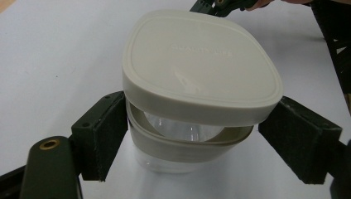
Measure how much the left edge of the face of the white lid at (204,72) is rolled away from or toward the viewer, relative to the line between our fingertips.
toward by 9 deg
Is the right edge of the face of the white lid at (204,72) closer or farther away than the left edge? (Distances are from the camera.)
farther away
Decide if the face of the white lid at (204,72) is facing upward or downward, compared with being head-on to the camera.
up
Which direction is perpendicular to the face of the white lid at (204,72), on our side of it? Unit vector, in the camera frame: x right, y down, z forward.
[0.15, -0.57, -0.81]
